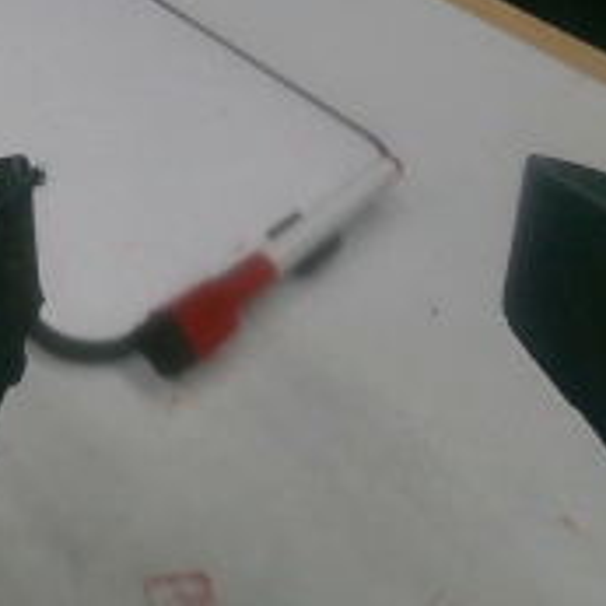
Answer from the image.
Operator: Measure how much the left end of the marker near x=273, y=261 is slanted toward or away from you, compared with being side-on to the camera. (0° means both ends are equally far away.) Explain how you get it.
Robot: Ends: left x=147, y=360; right x=398, y=160
Axis, right to left (right, down, forward): (-0.49, 0.46, -0.74)
Result: 51° toward me
